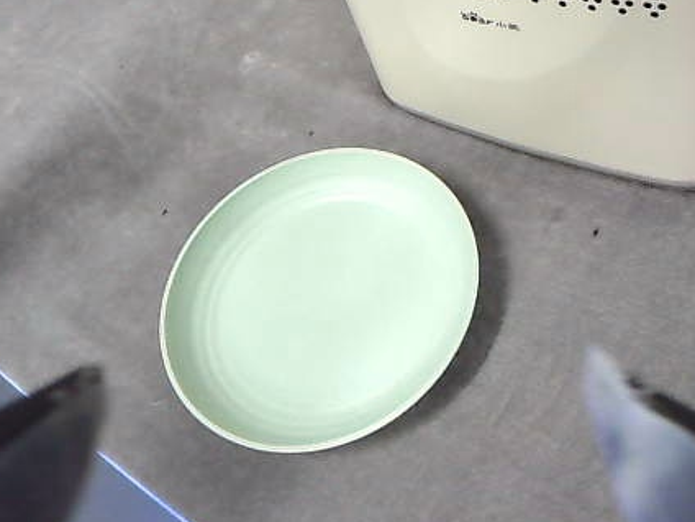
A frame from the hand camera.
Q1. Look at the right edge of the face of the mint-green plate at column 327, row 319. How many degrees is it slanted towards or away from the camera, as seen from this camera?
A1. Towards by 24°

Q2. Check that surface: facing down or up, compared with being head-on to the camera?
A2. Up

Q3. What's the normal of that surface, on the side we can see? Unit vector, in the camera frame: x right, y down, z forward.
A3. (-0.34, -0.49, -0.80)

